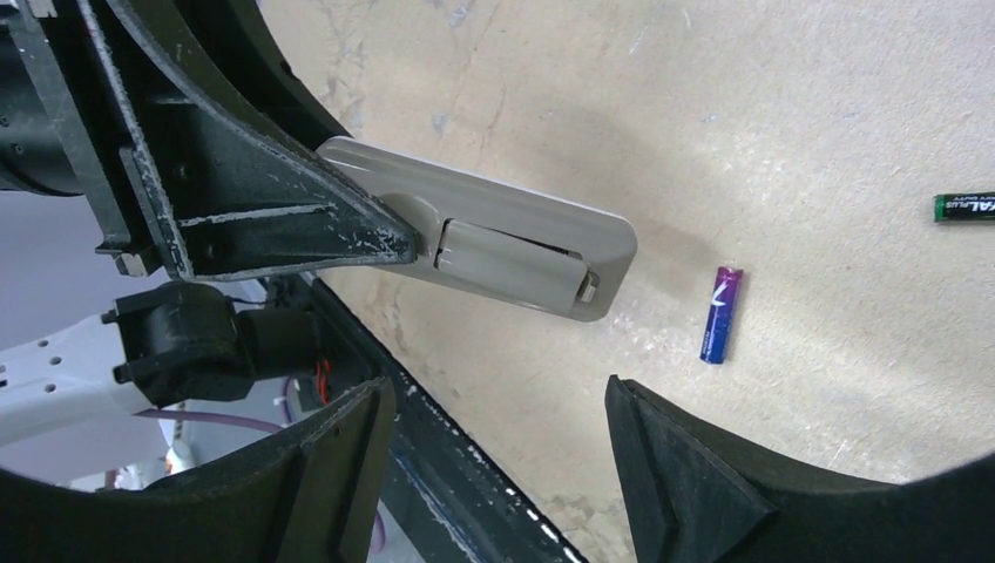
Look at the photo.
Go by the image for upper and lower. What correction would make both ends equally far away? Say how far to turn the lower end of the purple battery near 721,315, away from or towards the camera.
turn it 10 degrees towards the camera
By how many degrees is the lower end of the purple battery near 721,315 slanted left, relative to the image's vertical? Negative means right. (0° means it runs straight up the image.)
12
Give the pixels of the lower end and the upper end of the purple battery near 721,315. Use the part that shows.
710,362 and 731,267
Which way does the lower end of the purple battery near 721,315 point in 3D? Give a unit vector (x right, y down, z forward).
[-0.13, 0.98, 0.17]
